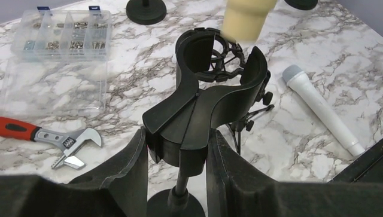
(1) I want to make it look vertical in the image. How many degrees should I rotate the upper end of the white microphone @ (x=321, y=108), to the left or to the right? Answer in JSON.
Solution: {"turn": "right", "degrees": 40}
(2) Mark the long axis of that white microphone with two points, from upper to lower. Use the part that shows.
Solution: (x=287, y=67) and (x=359, y=154)
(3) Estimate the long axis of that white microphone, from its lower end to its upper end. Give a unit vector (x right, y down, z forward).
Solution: [-0.50, -0.81, 0.31]
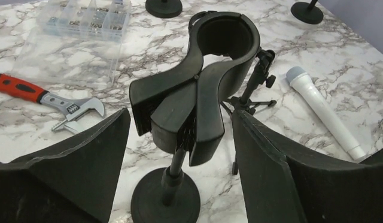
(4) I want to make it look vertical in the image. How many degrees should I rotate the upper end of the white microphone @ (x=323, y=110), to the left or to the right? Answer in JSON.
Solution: {"turn": "right", "degrees": 38}
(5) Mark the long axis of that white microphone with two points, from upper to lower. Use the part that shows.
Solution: (x=290, y=68) and (x=362, y=159)
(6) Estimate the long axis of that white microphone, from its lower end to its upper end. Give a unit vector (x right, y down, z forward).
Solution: [-0.41, -0.83, 0.37]
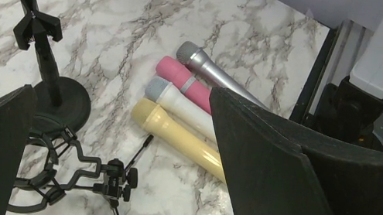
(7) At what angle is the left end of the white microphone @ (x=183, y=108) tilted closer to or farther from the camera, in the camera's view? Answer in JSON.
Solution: {"direction": "closer", "degrees": 9}
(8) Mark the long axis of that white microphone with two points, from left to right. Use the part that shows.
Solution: (x=149, y=82) and (x=219, y=136)
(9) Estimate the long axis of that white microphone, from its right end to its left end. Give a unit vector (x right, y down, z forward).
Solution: [-0.78, -0.60, -0.17]
